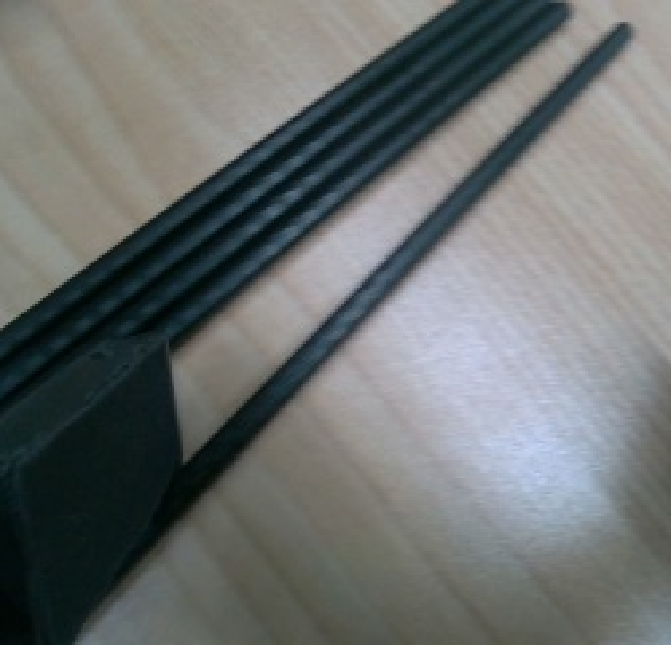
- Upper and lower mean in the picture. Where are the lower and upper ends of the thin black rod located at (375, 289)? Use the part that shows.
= (129, 547) and (627, 26)
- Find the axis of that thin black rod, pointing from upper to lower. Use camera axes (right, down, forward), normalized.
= [-0.68, 0.71, -0.17]
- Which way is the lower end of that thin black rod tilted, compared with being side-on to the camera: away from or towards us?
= Towards us
